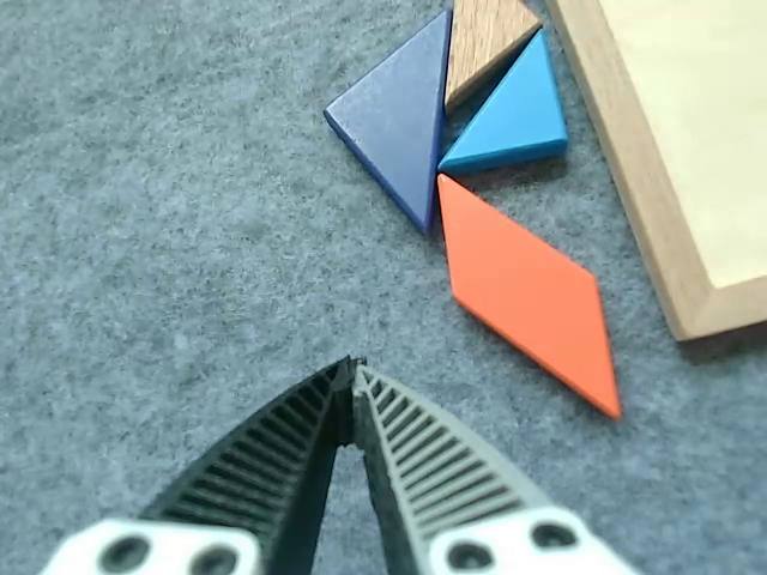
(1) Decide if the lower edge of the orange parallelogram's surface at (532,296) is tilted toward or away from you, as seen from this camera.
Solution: toward
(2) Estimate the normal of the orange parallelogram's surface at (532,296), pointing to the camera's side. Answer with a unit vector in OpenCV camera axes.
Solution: (-0.22, -0.16, -0.96)
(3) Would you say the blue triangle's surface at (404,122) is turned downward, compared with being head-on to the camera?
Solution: no
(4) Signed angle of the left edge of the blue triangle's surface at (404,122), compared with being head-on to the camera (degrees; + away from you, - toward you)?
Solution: 11
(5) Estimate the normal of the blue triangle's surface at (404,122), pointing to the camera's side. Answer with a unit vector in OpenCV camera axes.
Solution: (-0.20, -0.16, -0.97)
